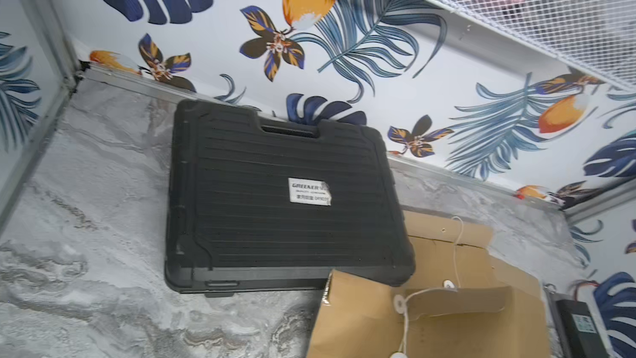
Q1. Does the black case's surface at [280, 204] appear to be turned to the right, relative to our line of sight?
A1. Yes

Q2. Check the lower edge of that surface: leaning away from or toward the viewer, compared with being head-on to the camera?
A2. Toward the viewer

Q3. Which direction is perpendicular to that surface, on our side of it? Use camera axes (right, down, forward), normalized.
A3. x=0.36, y=-0.55, z=-0.75

